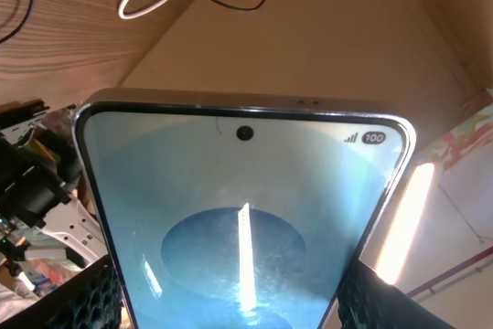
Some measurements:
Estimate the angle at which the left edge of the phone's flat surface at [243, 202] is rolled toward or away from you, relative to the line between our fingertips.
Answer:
0°
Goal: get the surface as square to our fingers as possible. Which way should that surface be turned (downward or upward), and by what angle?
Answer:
turn it 8° upward
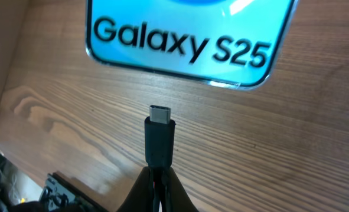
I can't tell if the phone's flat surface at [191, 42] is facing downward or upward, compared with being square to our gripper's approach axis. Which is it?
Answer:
upward
